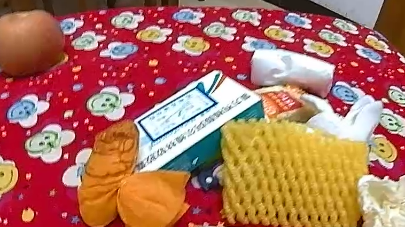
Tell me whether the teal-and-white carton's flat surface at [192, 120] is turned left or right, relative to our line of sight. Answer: left
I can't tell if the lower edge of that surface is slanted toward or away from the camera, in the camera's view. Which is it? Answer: toward the camera
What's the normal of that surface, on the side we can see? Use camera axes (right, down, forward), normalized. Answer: [-0.24, -0.74, -0.63]
